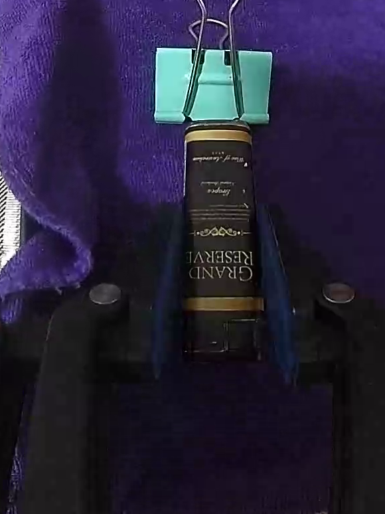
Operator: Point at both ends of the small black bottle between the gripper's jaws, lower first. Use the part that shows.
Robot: <227, 360> and <216, 121>
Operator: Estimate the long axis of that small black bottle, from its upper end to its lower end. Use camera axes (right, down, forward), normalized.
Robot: (0.01, 0.97, -0.24)
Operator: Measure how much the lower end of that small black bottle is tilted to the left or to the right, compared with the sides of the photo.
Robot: 3 degrees to the right.
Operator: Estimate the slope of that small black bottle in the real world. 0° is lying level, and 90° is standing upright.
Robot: 3 degrees.
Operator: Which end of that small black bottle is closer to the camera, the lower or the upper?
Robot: The lower end.
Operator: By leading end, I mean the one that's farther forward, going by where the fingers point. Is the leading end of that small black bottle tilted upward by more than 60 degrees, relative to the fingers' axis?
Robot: No.
